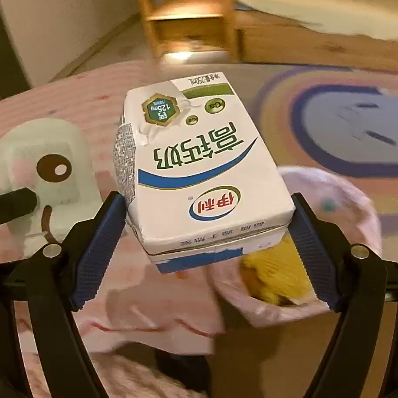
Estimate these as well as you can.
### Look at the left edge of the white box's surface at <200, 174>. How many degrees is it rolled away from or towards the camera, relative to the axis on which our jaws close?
Away from the camera by 9°.

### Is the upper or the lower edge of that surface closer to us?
The lower edge.

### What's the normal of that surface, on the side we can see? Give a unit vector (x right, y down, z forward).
x=-0.17, y=-0.49, z=-0.86

